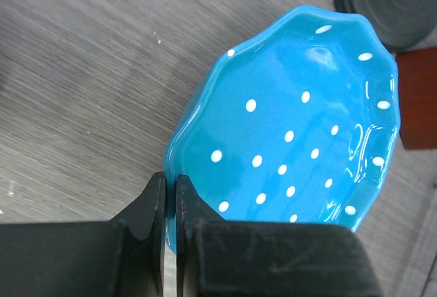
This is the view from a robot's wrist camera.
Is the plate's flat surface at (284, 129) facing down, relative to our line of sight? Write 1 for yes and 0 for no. 1
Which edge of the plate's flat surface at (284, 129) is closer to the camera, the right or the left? left
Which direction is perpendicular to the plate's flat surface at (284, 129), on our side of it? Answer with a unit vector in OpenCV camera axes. [0.52, 0.30, -0.80]
